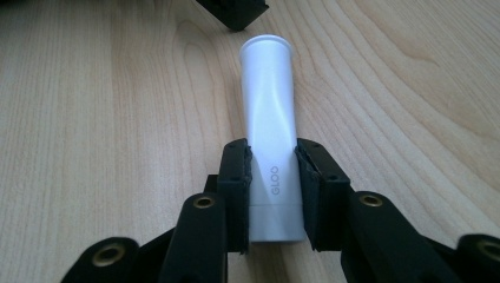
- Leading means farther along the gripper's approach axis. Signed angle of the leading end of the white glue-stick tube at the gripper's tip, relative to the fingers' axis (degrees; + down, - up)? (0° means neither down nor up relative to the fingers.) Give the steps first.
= Ends: upper (x=265, y=35); lower (x=278, y=241)
Axis, lower to upper (right, down, forward): x=-0.01, y=-0.89, z=0.46
Fingers: x=-0.01, y=-0.31, z=0.95
Result: -44
